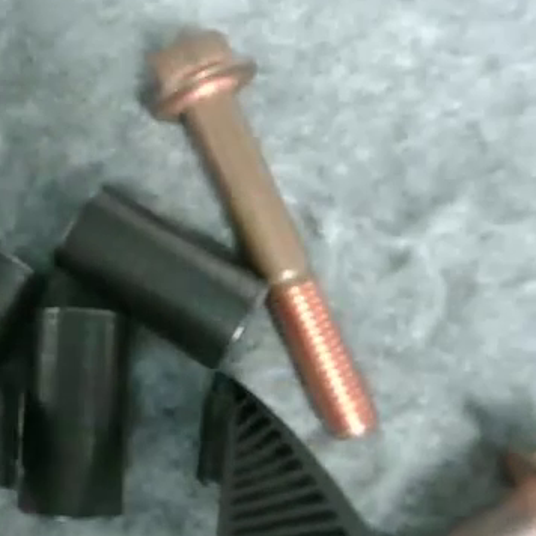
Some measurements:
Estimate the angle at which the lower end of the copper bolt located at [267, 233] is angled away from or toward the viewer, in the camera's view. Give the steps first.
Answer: Ends: lower [357, 436]; upper [182, 37]
Axis, upper to lower (right, down, forward): x=0.38, y=0.92, z=-0.02
Result: toward the viewer by 4°
